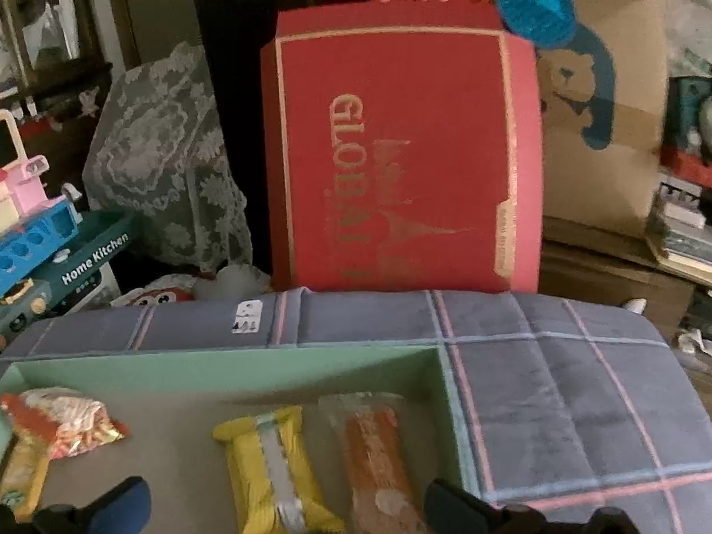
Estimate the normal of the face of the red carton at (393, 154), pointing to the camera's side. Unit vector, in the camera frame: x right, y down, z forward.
x=-0.17, y=0.20, z=-0.96

